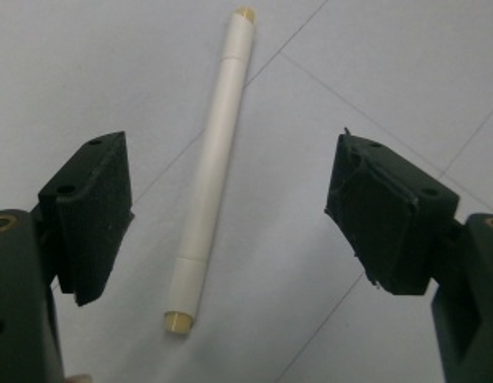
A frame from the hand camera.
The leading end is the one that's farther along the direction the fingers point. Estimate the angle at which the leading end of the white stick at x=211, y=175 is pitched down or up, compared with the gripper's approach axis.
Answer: 63° up
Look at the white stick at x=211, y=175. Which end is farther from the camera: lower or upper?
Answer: Upper
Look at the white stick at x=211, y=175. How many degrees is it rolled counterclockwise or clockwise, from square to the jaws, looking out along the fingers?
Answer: 13° clockwise
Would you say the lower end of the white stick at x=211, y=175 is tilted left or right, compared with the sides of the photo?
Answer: Left
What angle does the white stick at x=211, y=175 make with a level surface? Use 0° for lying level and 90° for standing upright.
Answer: 2°
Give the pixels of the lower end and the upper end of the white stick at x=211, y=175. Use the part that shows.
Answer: x=177, y=336 and x=247, y=7
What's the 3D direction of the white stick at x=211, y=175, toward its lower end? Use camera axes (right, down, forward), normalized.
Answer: (-0.19, 0.96, -0.18)
